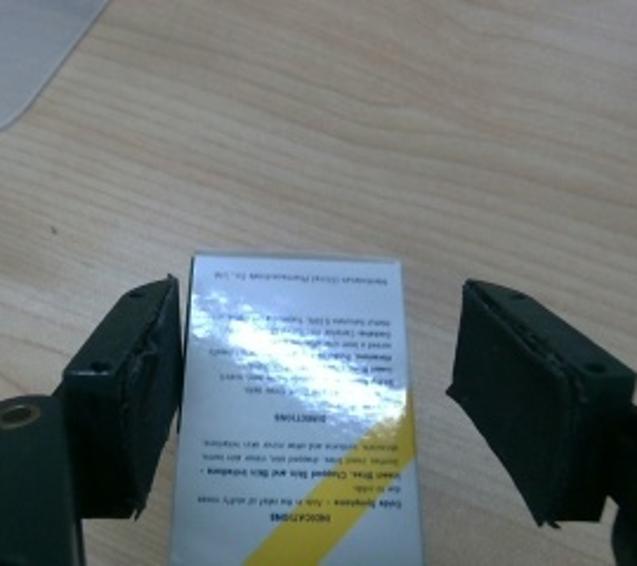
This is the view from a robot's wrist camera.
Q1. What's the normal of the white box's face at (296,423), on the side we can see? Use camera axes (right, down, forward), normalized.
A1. [0.12, -0.36, -0.93]

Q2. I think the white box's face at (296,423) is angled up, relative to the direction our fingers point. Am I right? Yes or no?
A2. Yes.

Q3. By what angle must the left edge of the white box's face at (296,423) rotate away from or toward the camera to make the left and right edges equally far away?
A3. Turn it 4 deg away from the camera.

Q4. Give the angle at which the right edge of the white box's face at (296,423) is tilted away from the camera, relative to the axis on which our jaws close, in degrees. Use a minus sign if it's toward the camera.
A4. 2

